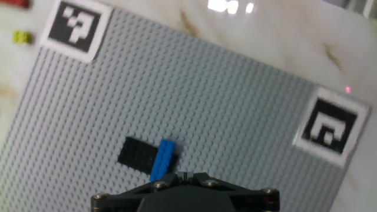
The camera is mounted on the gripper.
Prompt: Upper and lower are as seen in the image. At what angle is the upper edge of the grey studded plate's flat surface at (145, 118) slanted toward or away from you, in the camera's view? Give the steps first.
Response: Normal (right, down, forward): (-0.04, 0.03, -1.00)
Result: toward by 4 degrees

